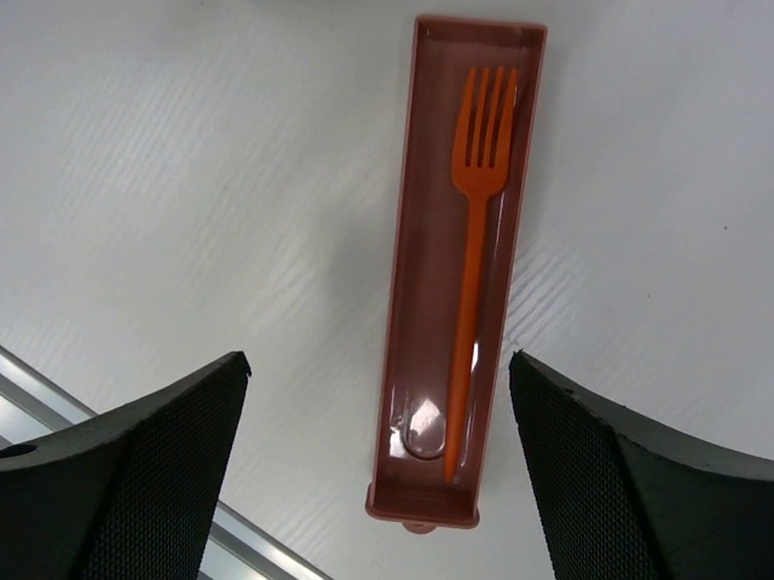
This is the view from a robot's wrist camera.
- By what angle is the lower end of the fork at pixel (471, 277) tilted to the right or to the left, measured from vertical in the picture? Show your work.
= Ends: lower (449, 480); upper (491, 66)
Result: 6 degrees to the left
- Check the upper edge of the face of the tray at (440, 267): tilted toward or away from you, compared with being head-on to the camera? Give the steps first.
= Normal (right, down, forward): (-0.07, 0.21, -0.98)
Result: toward me
